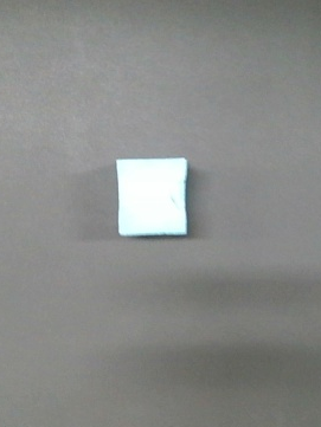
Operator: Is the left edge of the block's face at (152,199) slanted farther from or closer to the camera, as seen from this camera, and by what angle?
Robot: 2° farther
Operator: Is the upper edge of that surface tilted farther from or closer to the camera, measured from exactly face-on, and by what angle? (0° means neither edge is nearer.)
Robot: 2° closer
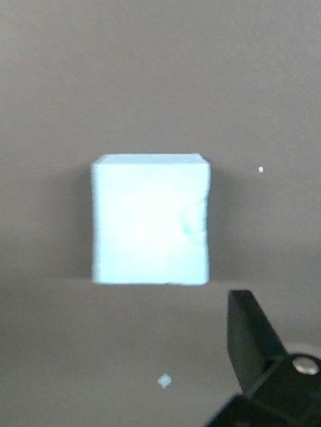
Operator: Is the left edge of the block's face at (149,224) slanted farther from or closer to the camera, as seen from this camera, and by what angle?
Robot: 2° farther
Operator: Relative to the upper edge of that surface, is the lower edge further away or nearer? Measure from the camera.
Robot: further away
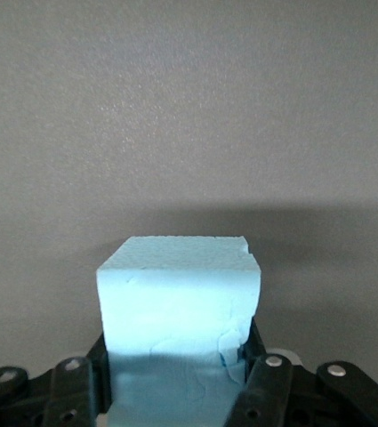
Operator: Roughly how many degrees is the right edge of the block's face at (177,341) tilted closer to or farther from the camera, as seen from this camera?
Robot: 2° closer
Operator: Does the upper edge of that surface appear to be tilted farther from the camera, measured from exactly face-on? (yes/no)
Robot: no
